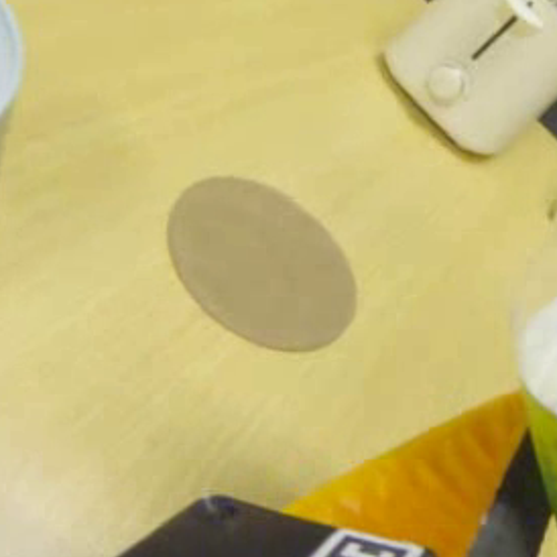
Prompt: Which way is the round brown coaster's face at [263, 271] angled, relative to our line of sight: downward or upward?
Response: Up

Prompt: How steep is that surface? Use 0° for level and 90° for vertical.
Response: 1 degree

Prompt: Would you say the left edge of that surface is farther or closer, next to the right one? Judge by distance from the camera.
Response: Closer

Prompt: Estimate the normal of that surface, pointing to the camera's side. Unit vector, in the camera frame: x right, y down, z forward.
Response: (0.51, -0.55, -0.66)

